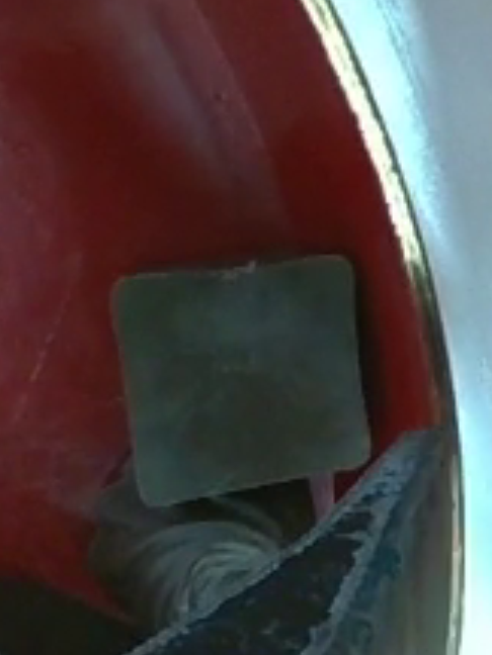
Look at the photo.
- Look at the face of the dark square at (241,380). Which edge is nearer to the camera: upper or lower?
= The upper edge.
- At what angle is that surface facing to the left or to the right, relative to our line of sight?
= To the right by 10 degrees.
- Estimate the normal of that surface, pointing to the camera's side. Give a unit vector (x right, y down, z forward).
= x=0.17, y=0.26, z=-0.95
